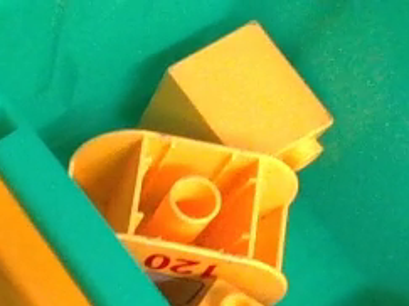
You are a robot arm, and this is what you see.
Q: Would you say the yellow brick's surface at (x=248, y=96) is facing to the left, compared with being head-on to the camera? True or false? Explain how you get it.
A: Normal (right, down, forward): x=0.35, y=-0.50, z=-0.79
Result: False.
